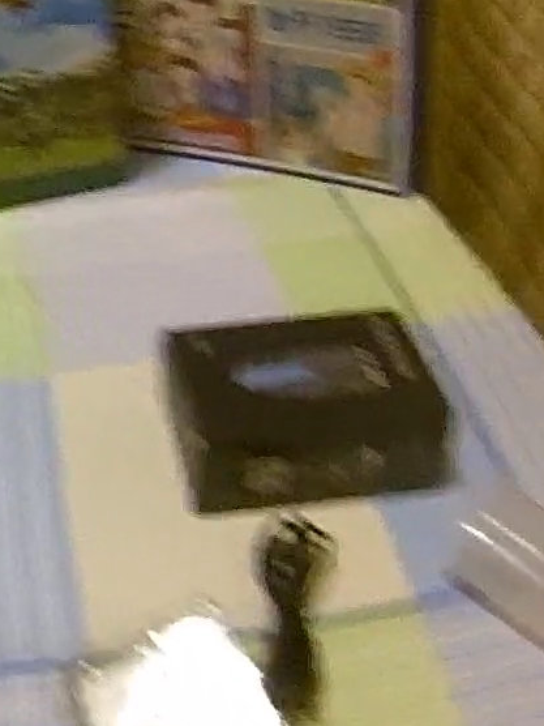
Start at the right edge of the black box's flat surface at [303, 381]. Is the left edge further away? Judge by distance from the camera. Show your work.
Normal (right, down, forward): [0.09, -0.77, -0.63]
Result: No
